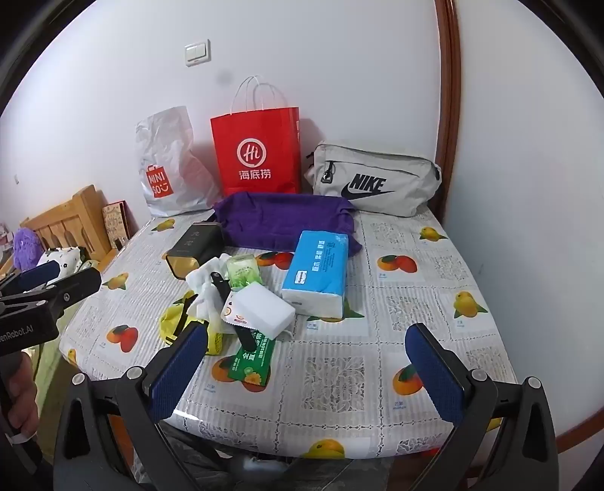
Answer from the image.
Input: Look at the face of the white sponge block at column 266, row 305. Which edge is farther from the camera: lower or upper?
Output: upper
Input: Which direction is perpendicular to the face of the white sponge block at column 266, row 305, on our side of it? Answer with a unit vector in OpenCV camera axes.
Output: x=0.15, y=-0.79, z=-0.60
